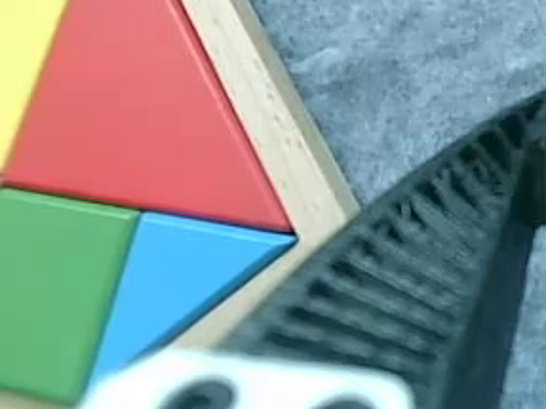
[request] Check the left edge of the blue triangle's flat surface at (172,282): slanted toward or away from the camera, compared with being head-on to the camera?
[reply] away
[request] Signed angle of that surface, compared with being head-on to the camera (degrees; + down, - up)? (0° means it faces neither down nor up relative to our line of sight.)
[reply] -3
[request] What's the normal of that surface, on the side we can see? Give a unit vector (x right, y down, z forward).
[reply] x=-0.55, y=-0.10, z=-0.83
